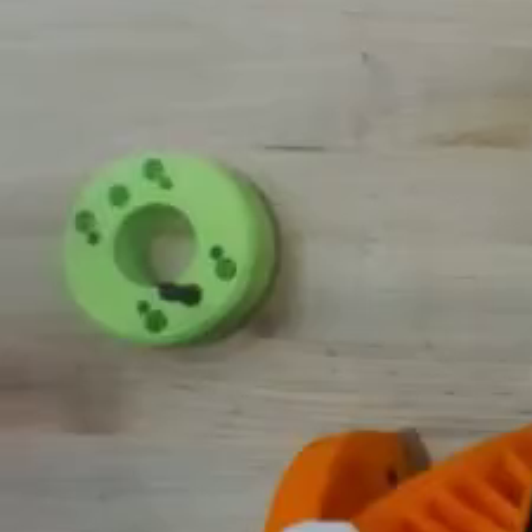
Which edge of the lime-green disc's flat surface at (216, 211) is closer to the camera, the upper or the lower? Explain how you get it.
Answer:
Normal (right, down, forward): [-0.52, -0.19, -0.84]
Result: The lower edge.
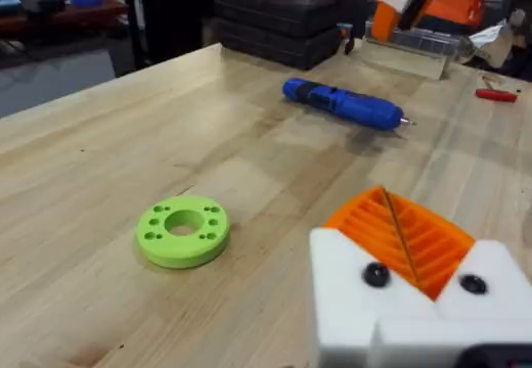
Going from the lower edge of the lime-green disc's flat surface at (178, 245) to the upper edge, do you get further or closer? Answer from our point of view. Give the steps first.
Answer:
Normal (right, down, forward): [0.04, -0.78, -0.62]
Result: Further.
